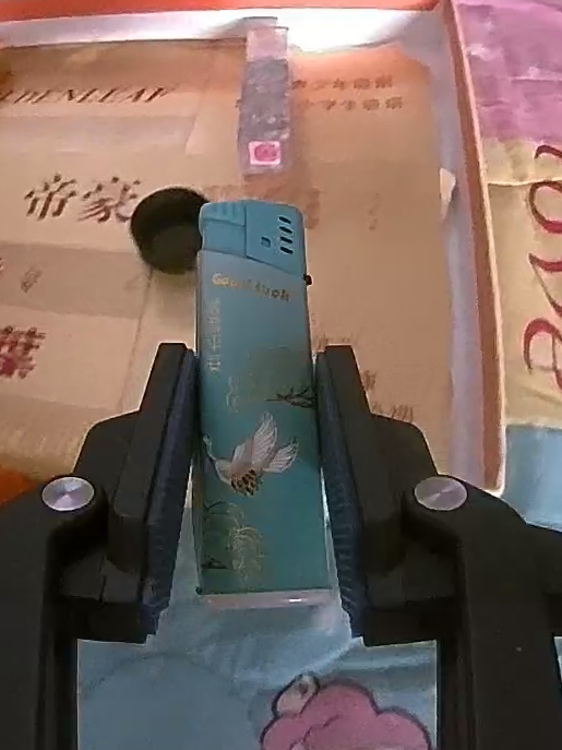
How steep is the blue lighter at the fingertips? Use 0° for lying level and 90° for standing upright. 6 degrees
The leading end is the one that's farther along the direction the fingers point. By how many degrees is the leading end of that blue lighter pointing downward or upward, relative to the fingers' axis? up by 38 degrees
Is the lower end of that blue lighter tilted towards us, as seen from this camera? yes
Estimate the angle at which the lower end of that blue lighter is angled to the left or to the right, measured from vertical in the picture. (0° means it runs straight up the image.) right by 2 degrees
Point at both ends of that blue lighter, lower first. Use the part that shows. (x=266, y=604) and (x=250, y=200)
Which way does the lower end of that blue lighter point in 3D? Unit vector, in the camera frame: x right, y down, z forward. [0.05, 0.93, -0.36]
